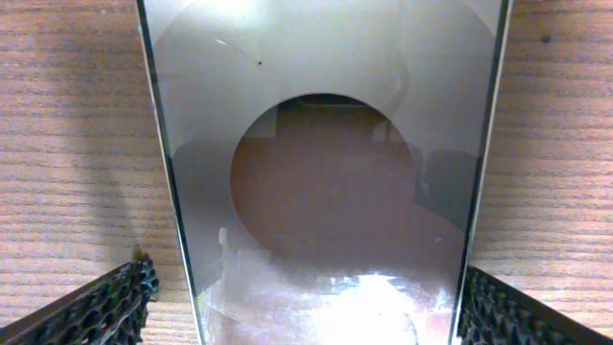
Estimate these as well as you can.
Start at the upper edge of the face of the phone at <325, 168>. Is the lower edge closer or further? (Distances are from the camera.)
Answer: Further.
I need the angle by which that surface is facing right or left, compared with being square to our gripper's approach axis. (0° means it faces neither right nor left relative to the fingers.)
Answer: 0 degrees.
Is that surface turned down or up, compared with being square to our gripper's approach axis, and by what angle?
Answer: 7 degrees up.
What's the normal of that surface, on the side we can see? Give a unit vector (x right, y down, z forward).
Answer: (-0.01, 0.33, -0.94)
